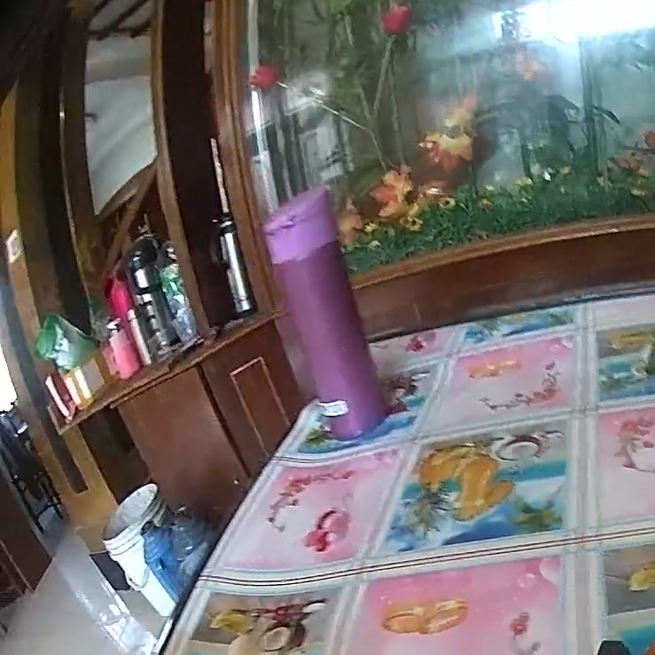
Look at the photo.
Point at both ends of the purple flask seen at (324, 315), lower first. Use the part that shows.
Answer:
(366, 432) and (294, 196)
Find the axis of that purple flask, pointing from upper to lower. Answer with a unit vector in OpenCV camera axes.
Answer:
(0.35, 0.91, 0.20)
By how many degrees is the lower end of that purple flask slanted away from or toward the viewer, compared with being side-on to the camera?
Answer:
11° away
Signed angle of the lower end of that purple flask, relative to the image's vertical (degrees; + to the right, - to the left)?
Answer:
17
